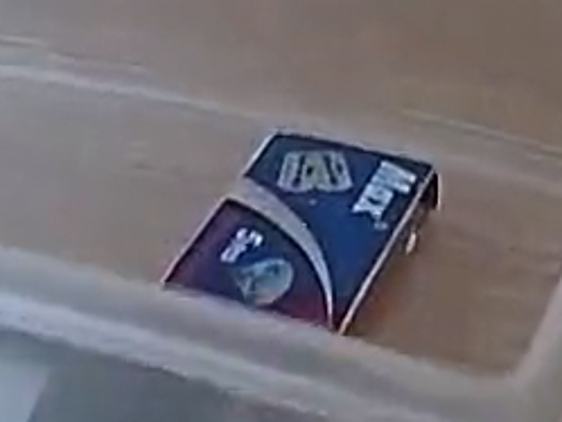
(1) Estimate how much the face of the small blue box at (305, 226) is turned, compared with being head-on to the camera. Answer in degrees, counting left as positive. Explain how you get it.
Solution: Normal (right, down, forward): x=0.01, y=-0.81, z=-0.59
Result: -2
